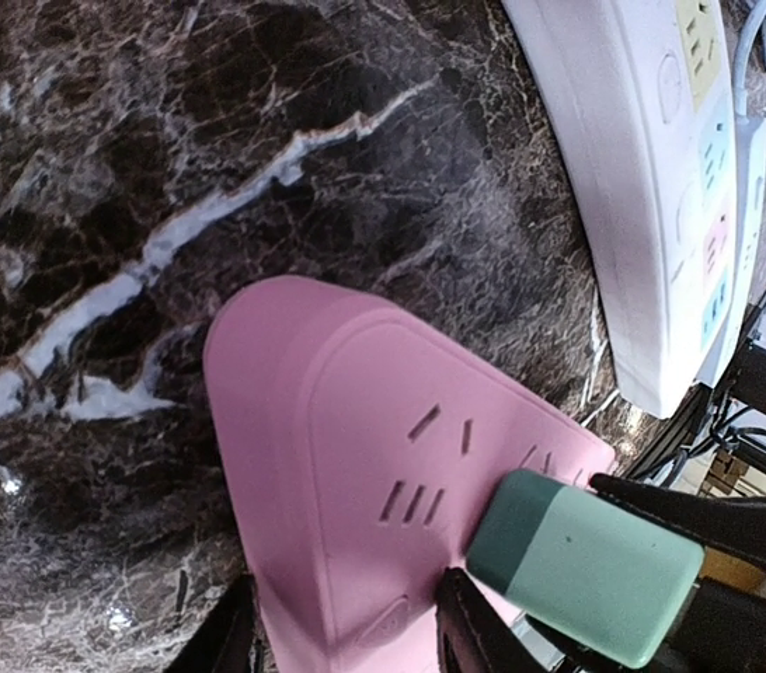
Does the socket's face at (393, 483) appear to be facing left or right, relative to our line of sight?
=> Right.
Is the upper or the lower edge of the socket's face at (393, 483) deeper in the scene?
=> Lower.
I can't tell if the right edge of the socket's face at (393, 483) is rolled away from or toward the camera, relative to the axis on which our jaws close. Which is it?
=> Away.
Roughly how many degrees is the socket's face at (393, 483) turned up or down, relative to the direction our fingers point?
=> 9 degrees up.
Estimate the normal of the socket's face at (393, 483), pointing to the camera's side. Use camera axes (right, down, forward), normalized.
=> (0.65, 0.20, -0.74)
